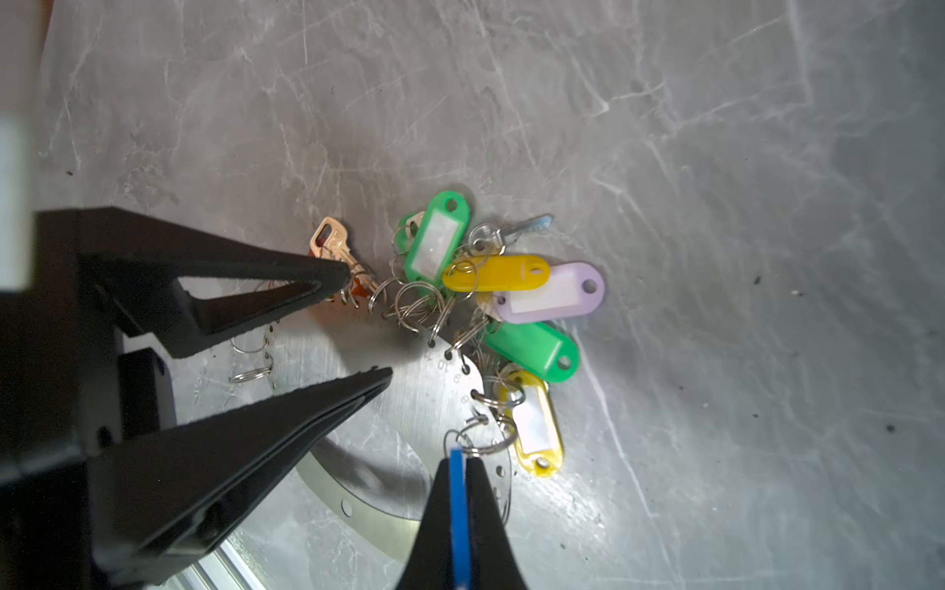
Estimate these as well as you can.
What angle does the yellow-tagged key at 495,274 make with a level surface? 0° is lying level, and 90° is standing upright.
4 degrees
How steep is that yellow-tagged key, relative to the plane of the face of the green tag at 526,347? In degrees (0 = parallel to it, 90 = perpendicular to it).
3 degrees
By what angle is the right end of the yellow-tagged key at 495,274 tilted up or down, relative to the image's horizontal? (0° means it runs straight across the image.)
up by 4 degrees
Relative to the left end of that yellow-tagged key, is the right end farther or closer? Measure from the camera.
closer
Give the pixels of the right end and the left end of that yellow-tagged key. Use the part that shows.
550,270 and 442,277
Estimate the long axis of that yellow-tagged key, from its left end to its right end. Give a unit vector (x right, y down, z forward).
[0.97, -0.05, -0.23]
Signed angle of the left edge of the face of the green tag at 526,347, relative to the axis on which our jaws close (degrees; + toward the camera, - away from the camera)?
-19
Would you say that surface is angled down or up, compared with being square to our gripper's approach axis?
up
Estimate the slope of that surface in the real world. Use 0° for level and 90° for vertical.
2 degrees
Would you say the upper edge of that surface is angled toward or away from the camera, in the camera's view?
toward
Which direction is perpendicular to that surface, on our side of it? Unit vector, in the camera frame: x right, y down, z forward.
[-0.28, 0.10, -0.96]
